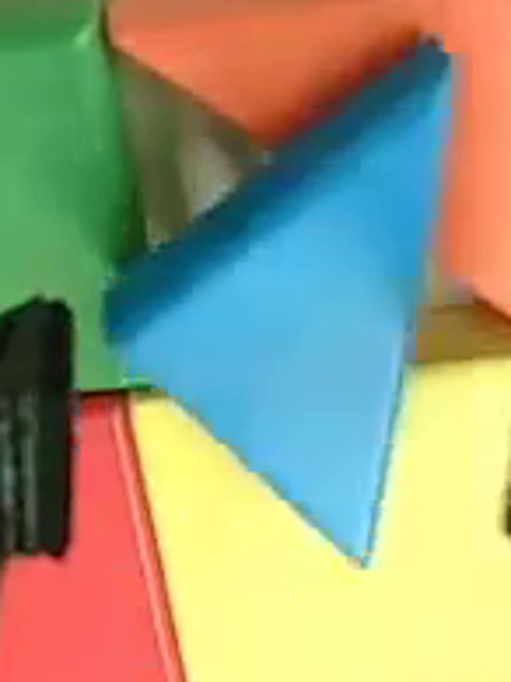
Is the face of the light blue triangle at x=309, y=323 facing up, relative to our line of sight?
No
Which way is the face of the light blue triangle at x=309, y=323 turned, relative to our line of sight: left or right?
Right
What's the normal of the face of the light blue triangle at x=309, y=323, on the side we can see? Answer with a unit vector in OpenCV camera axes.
(0.20, 0.45, -0.87)
